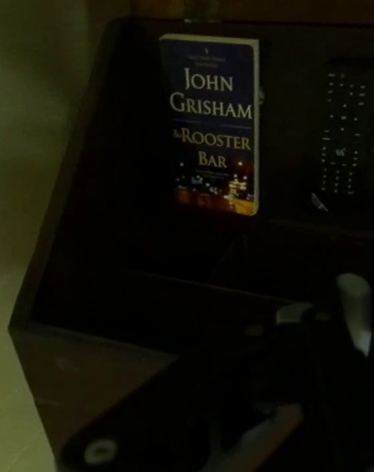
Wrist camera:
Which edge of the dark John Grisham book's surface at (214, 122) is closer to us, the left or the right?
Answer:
right
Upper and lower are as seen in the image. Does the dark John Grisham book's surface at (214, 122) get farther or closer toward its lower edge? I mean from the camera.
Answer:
farther
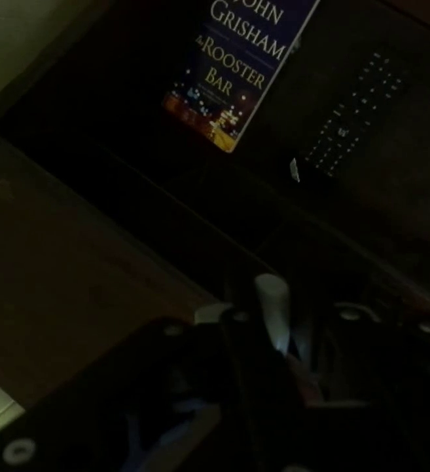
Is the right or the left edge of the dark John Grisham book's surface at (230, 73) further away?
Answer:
left
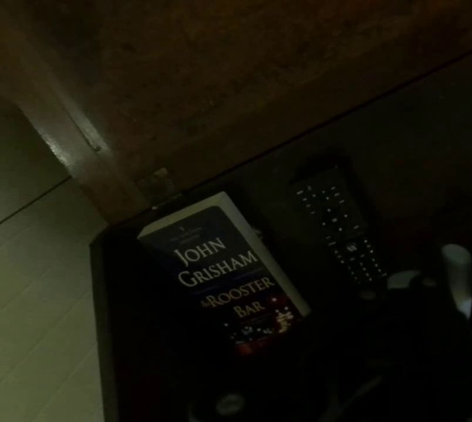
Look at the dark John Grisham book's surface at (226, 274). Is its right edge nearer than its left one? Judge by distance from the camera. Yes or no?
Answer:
yes
